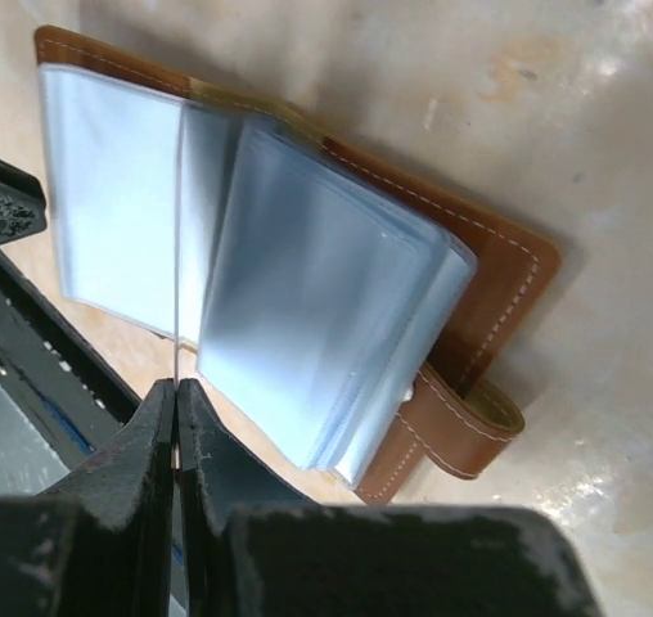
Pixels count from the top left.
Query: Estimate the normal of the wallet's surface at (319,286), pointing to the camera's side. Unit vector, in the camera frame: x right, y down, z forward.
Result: (-0.57, 0.39, -0.73)
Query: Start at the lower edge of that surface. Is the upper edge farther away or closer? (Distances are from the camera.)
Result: Closer.
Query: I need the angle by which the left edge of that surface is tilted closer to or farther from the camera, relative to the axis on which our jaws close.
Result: 46 deg farther.
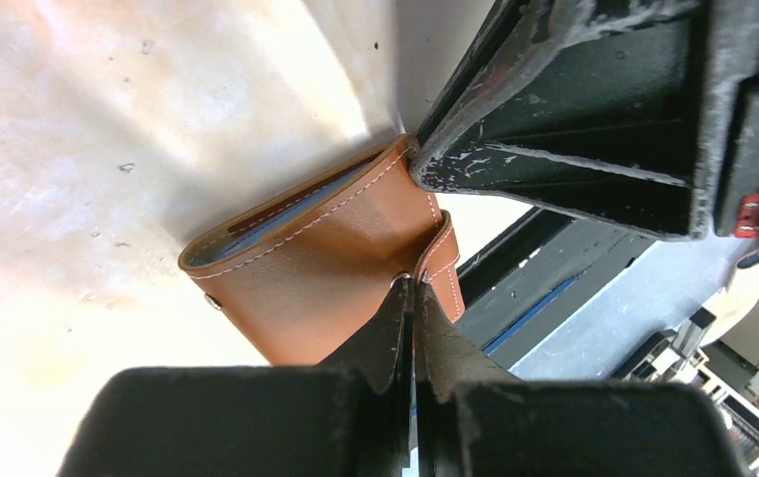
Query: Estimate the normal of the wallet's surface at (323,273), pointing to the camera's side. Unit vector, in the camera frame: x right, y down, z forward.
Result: (0.46, 0.50, -0.73)
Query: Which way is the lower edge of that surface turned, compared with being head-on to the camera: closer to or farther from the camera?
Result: Farther.
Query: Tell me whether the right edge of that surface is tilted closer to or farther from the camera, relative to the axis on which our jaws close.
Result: Farther.
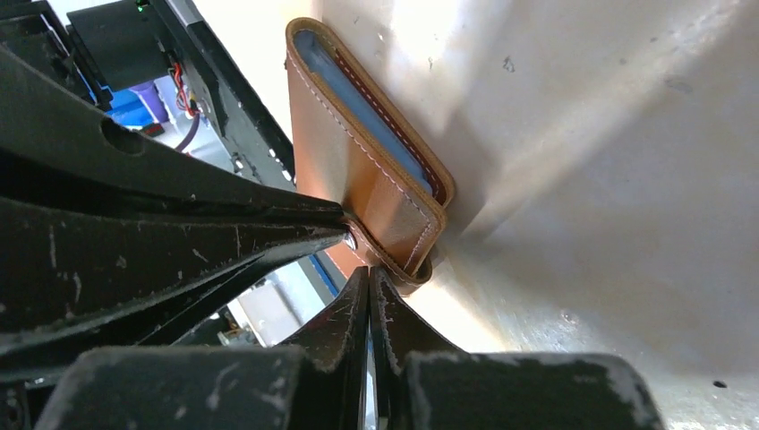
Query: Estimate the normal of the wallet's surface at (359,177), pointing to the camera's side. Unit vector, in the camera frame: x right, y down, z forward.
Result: (-0.76, 0.50, -0.41)
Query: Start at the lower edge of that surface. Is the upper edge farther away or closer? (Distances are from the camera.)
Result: Closer.
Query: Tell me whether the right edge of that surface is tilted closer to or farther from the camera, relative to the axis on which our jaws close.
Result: Closer.
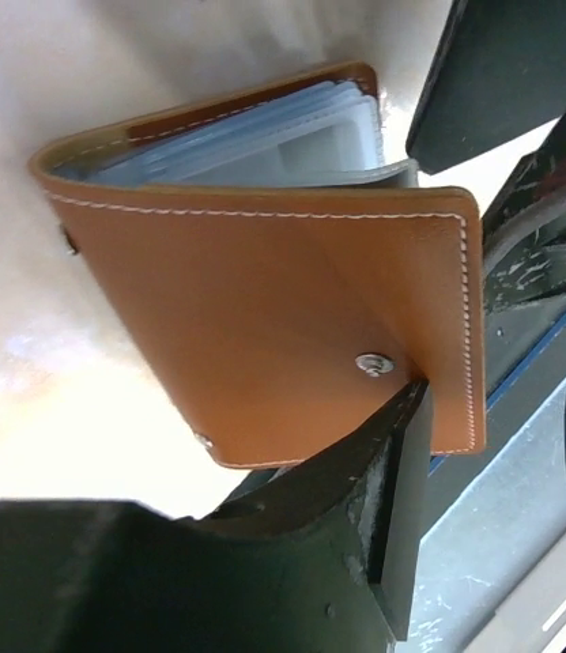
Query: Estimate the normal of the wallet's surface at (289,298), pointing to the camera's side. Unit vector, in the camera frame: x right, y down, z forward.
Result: (-0.21, 0.72, -0.66)
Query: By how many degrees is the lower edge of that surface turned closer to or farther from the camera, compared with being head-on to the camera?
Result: 45 deg farther.
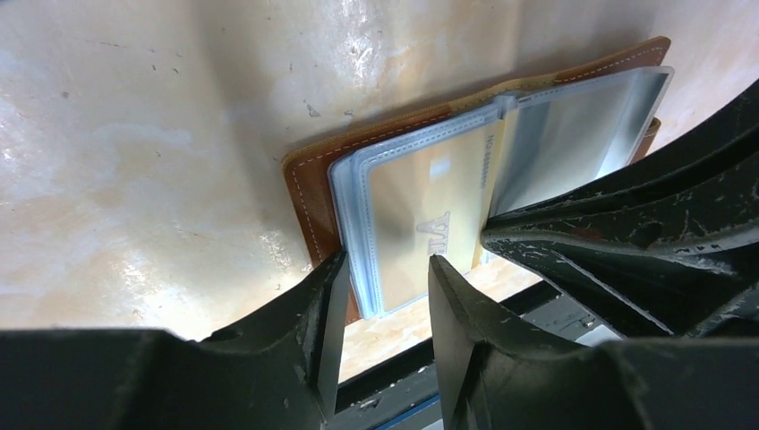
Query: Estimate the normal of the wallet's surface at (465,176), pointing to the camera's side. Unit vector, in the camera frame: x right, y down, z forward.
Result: (0.41, 0.61, -0.68)
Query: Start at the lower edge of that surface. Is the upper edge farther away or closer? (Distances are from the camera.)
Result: Closer.
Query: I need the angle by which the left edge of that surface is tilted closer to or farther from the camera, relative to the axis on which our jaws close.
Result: 25 deg closer.
